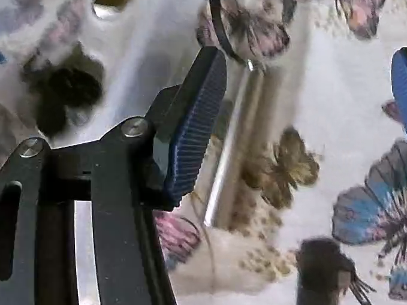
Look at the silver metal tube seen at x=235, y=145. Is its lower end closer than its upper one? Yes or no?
yes
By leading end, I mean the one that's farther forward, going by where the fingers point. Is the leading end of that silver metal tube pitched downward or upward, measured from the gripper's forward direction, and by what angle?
29° up
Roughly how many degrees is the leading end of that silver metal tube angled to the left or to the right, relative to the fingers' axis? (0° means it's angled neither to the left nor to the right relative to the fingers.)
10° right
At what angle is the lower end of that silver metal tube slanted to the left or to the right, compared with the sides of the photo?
15° left
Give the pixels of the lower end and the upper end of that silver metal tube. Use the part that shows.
x=213, y=228 and x=257, y=62
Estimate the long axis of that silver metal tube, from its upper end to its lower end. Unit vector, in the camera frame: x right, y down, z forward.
(-0.29, 0.93, -0.23)
